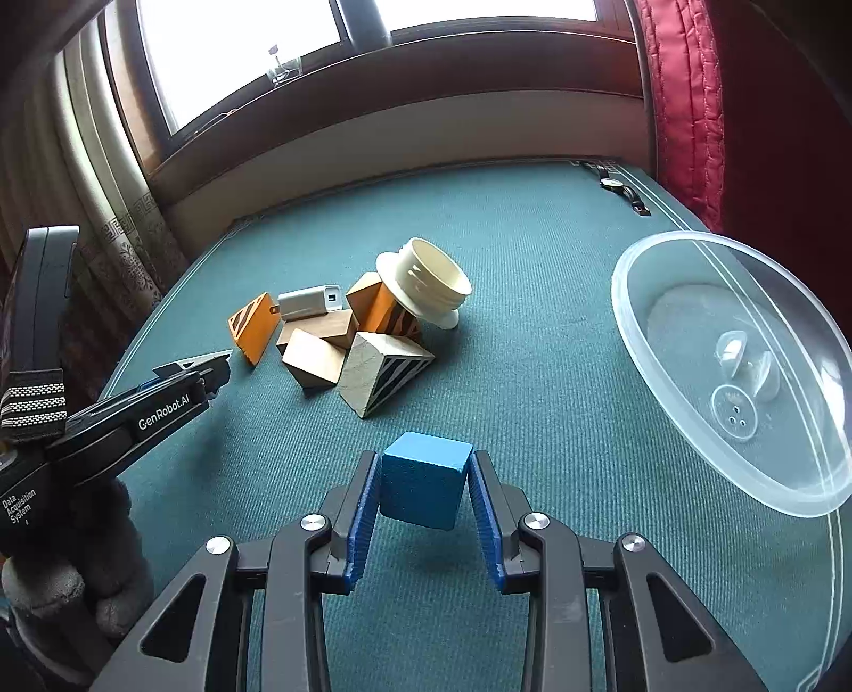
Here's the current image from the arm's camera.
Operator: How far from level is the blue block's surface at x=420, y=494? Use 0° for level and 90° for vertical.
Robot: 52 deg.
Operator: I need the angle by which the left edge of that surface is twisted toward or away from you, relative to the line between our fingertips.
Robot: Away by 12 deg.
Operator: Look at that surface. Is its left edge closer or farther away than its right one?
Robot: Farther away.
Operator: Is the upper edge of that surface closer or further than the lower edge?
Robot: Closer.
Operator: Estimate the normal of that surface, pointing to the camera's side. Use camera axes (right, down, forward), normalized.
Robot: [-0.22, 0.16, -0.96]
